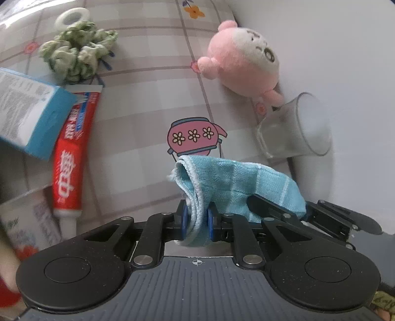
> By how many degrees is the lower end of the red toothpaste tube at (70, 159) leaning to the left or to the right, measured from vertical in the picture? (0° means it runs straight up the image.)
9 degrees to the left
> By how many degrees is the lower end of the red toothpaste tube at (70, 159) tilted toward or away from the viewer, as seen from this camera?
14 degrees toward the viewer
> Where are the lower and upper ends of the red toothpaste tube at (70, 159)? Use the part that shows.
(65, 239) and (90, 82)
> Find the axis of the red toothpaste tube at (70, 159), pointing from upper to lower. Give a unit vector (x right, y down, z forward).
(0.00, 0.96, -0.27)
